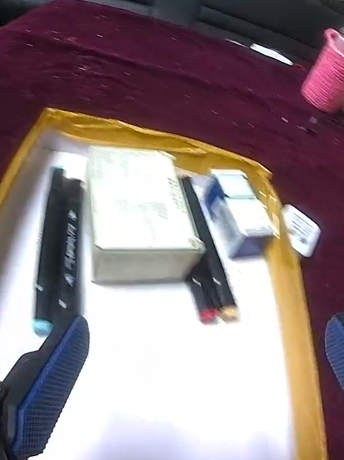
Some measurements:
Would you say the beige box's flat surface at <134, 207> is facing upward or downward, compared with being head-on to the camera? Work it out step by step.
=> Normal (right, down, forward): x=0.29, y=-0.60, z=-0.75
Result: up
